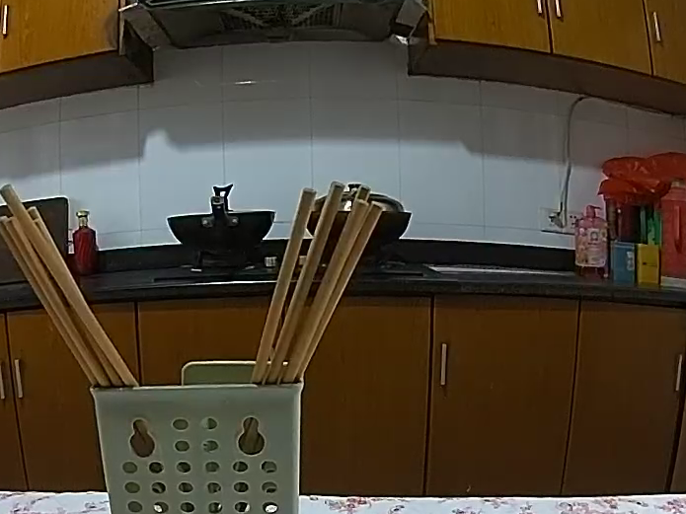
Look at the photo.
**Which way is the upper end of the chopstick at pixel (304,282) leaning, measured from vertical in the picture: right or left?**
Right

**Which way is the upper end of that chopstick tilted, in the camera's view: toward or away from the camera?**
Toward the camera

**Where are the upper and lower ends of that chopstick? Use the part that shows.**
(339,182) and (270,383)

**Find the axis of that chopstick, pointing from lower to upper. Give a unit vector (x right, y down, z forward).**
x=0.32, y=-0.89, z=-0.32

